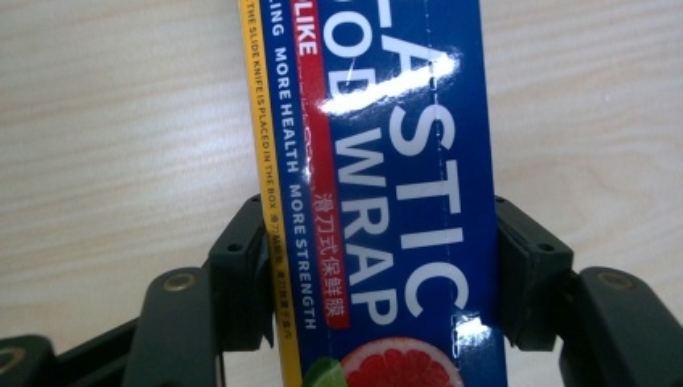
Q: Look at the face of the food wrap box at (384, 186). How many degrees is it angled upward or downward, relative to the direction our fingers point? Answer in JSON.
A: {"direction": "up", "degrees": 15}
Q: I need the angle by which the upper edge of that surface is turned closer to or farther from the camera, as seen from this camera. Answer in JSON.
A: {"direction": "closer", "degrees": 3}
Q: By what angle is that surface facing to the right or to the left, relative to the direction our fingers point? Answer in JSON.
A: {"direction": "right", "degrees": 2}
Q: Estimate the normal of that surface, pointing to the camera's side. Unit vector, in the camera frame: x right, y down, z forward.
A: [0.04, 0.06, -1.00]
